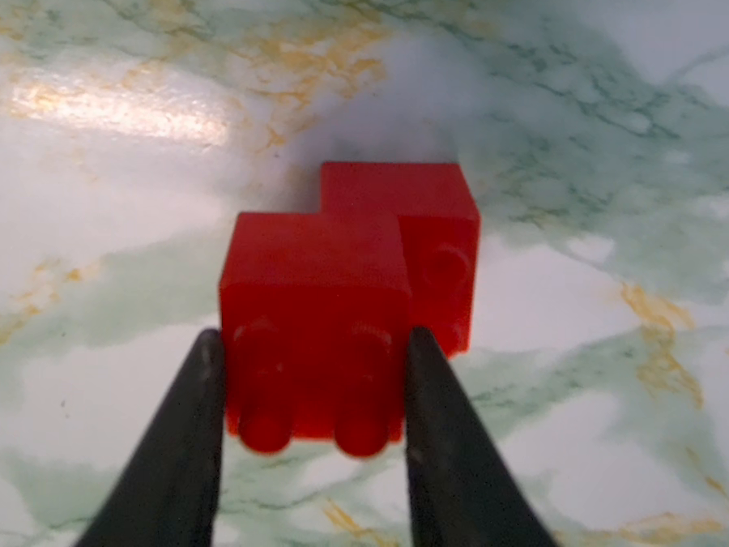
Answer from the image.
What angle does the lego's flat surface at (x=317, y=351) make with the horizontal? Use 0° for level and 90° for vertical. 13°
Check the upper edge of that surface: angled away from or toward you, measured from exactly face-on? toward me
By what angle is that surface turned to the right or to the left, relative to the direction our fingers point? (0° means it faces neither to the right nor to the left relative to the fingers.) 0°
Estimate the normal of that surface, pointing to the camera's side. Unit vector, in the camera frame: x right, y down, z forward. (0.11, 0.42, -0.90)
